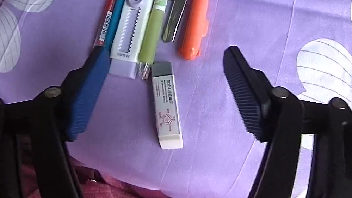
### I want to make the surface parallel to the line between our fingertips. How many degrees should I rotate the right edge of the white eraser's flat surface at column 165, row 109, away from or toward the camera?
turn it 7° away from the camera

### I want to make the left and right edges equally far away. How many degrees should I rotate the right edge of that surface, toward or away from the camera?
turn it 7° away from the camera

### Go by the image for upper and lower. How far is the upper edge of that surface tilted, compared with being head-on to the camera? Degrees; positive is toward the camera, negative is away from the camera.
0

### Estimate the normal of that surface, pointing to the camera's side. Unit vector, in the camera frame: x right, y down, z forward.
[-0.08, -0.04, -1.00]

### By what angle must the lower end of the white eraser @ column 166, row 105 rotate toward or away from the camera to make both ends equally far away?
turn it 1° away from the camera

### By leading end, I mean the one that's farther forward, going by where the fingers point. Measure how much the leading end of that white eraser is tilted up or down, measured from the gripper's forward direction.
44° up

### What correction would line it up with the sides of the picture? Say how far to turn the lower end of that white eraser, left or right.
turn it 6° left

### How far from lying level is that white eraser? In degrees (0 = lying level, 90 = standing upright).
2°

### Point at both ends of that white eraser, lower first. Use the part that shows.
column 171, row 149 and column 162, row 61

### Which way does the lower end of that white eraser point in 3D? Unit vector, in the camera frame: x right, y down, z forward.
[0.11, 0.99, -0.05]

